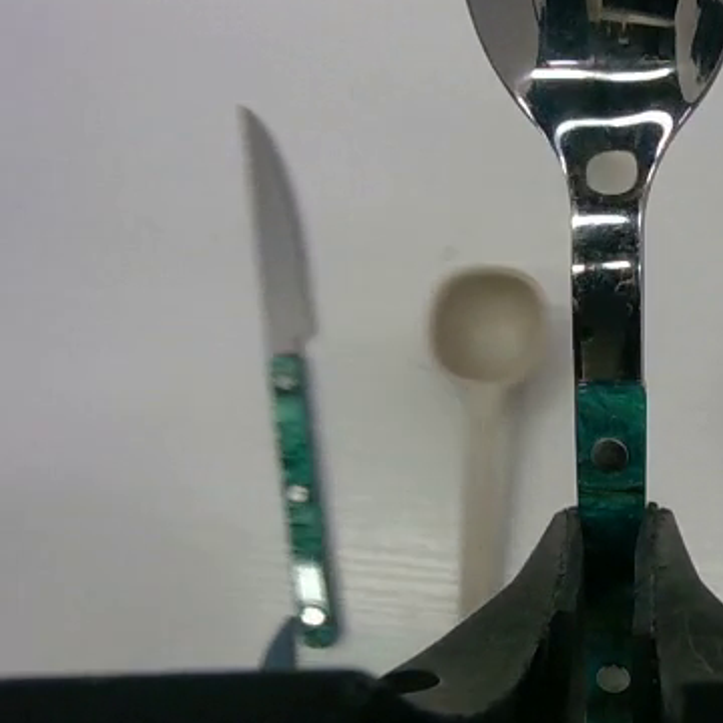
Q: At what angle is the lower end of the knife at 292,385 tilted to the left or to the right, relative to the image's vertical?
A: 5 degrees to the right
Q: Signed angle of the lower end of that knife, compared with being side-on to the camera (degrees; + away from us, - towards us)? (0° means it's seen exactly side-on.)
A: -23
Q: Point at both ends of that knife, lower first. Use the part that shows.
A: 316,647 and 269,110
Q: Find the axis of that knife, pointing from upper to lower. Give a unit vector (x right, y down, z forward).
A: (0.09, 0.92, -0.38)
